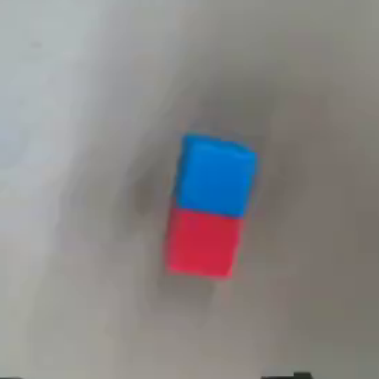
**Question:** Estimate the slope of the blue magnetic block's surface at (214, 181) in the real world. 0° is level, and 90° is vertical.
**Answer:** 3 degrees

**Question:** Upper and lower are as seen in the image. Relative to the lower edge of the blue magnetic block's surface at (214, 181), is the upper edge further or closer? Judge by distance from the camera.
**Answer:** closer

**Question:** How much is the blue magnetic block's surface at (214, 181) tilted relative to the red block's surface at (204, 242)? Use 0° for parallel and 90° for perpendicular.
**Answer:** 2 degrees

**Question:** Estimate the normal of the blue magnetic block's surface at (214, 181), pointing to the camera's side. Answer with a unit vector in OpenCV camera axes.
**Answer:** (0.06, 0.21, -0.98)

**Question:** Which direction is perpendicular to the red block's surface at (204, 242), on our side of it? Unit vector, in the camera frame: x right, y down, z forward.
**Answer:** (0.08, 0.18, -0.98)

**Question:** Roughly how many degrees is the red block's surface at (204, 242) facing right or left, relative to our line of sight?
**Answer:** 6 degrees right

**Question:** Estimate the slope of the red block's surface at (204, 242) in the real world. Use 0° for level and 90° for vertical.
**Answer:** 2 degrees

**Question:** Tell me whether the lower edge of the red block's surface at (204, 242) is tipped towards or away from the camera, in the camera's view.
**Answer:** away

